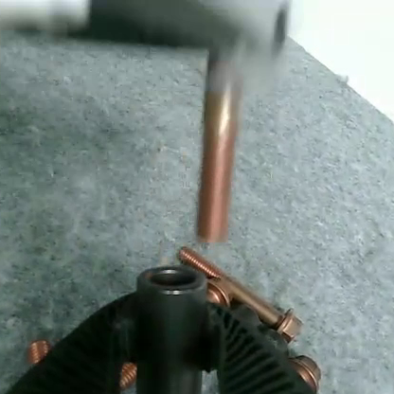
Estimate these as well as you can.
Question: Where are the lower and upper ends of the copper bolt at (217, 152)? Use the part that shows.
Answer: (211, 241) and (224, 54)

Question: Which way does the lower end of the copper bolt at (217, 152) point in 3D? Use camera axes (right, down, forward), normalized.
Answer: x=-0.06, y=0.99, z=0.09

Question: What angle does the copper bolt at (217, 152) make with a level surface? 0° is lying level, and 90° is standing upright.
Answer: 47 degrees.

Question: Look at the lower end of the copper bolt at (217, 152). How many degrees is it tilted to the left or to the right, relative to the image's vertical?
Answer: 4 degrees left.

